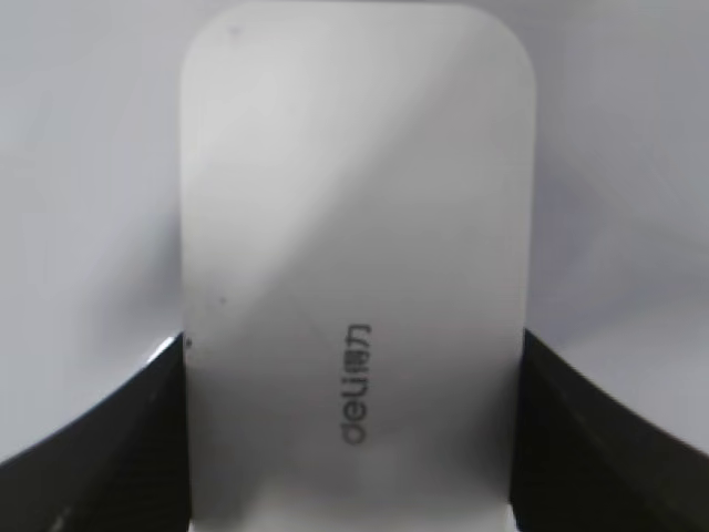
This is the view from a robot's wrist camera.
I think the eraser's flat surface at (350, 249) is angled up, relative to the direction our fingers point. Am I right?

yes

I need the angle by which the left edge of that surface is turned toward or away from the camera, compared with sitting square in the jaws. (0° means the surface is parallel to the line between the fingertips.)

2 deg away

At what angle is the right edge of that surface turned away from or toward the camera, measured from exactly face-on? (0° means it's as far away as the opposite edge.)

1 deg toward

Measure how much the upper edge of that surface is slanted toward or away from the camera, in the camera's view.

5 deg toward

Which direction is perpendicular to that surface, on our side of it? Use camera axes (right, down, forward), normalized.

x=-0.01, y=0.12, z=-0.99

